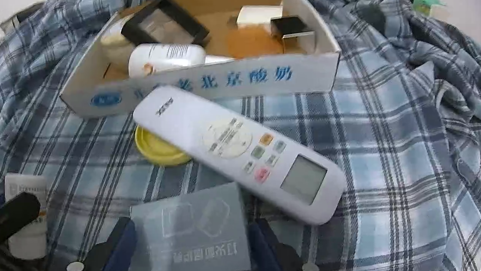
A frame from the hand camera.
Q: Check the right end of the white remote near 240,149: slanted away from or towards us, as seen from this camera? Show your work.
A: Ends: right 337,206; left 140,98
Axis, left to right (right, down, forward): x=0.85, y=0.43, z=-0.30
Result: towards us
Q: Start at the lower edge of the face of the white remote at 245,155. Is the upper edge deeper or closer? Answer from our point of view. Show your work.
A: Normal (right, down, forward): x=-0.01, y=-0.55, z=-0.84
Result: deeper
